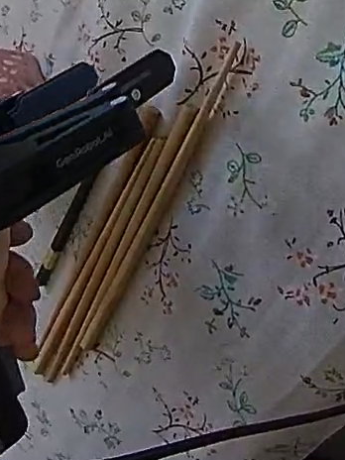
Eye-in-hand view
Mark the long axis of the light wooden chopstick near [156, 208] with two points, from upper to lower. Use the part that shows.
[239, 43] and [71, 367]
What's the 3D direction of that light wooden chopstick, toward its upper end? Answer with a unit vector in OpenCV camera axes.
x=0.39, y=-0.74, z=-0.55
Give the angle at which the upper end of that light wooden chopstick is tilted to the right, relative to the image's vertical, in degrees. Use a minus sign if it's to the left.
27
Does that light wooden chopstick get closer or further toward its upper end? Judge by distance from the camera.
closer
